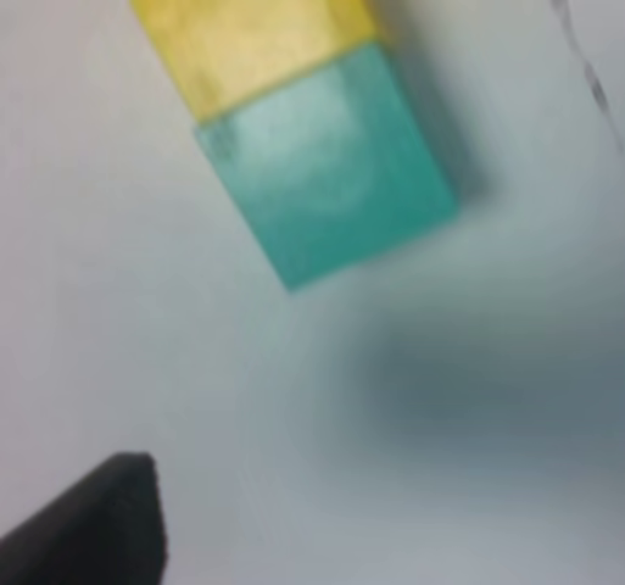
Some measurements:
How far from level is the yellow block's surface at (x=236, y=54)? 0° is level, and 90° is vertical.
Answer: 0°.
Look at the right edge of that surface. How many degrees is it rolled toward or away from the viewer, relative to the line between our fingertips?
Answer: Toward the viewer by 5°.
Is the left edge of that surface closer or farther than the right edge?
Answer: Farther.
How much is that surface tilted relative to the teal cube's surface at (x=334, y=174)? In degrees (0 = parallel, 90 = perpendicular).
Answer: 3°.
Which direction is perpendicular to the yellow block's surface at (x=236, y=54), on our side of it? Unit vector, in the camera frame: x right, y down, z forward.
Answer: [-0.16, 0.27, -0.95]
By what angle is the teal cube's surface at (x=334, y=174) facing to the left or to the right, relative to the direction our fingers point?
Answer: To the left by 3°.
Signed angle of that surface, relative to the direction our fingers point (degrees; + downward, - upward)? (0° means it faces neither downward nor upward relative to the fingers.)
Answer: -8
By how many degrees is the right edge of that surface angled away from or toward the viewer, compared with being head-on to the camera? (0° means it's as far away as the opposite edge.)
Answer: Toward the viewer by 5°.
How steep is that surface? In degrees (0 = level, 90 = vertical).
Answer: 3°.
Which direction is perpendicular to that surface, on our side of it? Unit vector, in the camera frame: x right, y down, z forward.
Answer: [-0.12, 0.25, -0.96]
